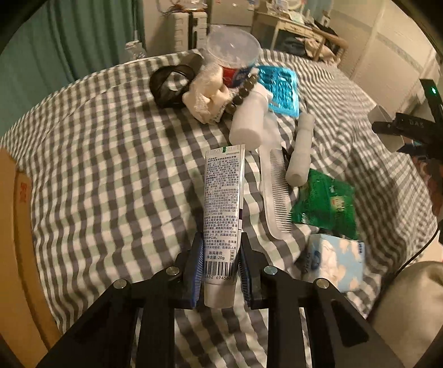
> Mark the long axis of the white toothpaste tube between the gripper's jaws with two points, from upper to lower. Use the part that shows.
(225, 143) and (219, 308)
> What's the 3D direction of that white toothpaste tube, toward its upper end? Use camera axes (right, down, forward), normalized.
[0.04, -0.97, 0.25]
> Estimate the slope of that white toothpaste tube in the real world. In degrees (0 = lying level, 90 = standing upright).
13 degrees.
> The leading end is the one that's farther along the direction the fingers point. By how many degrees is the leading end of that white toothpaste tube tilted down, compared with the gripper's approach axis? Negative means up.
-63
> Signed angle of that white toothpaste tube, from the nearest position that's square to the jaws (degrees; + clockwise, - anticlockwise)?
2
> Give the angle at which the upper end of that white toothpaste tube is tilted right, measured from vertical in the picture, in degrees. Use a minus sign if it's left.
2
